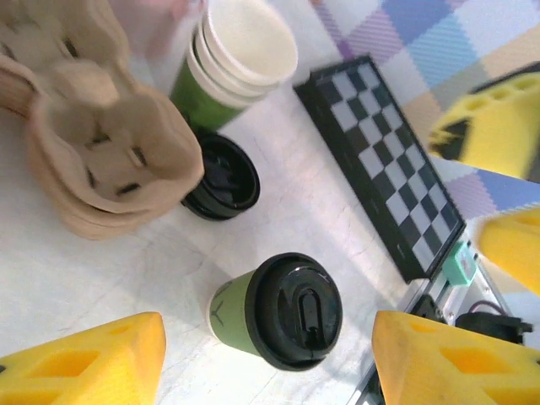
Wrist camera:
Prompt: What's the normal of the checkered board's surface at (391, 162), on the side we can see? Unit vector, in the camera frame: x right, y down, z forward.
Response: (0.55, -0.29, -0.78)

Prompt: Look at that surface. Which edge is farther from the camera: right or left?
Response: right

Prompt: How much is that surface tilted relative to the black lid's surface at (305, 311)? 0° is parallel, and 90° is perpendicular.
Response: 3°

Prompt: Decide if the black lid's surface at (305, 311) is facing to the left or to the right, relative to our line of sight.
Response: right

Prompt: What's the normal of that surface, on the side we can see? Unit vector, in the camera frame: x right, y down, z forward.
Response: (0.52, -0.33, -0.79)

